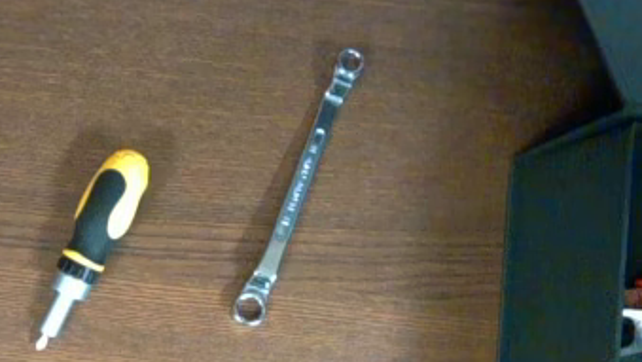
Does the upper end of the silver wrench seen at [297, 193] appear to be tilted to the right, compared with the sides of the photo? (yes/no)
yes

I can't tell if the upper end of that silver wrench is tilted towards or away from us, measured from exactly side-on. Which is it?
away

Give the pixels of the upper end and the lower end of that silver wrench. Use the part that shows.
[352, 49] and [245, 324]

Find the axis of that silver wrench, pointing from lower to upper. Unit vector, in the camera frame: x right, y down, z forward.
(0.32, -0.90, 0.31)

